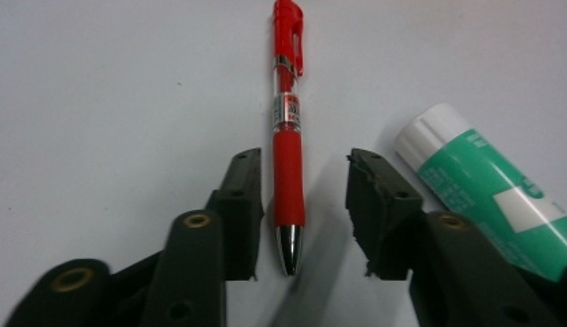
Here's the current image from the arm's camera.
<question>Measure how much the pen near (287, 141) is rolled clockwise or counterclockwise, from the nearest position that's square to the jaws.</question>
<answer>0°.</answer>
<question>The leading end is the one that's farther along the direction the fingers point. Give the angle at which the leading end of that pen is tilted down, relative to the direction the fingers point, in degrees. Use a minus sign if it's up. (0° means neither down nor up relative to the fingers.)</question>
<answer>-47</answer>
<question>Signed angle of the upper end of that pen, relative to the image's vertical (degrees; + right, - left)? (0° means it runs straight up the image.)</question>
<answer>-1</answer>
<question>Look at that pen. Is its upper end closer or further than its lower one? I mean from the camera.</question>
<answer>Further.</answer>
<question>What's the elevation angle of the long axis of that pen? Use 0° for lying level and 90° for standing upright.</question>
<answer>1°.</answer>
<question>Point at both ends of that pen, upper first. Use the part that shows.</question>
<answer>(285, 0) and (289, 274)</answer>
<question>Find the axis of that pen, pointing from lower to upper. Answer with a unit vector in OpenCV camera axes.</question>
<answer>x=-0.01, y=-0.90, z=0.43</answer>
